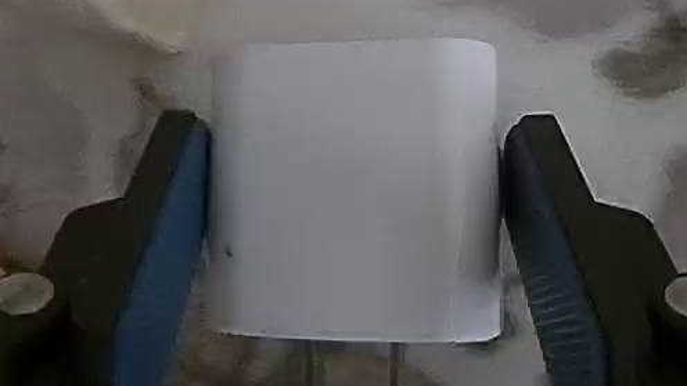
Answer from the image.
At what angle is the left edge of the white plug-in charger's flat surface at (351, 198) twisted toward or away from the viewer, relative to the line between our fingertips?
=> 7 degrees away from the viewer.
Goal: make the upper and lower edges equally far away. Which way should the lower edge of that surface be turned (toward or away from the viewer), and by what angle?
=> Turn it 4 degrees away from the viewer.
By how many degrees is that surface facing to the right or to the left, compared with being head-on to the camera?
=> 6 degrees to the left.
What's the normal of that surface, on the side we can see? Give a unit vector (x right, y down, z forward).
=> x=-0.12, y=-0.08, z=-0.99
